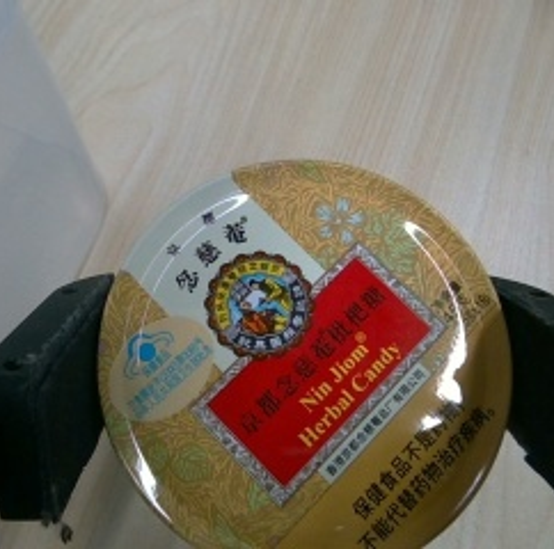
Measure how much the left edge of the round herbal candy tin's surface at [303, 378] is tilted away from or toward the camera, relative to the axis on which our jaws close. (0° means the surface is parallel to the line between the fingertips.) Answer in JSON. {"direction": "none", "degrees": 0}
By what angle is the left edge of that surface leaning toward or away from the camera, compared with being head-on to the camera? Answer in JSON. {"direction": "toward", "degrees": 6}
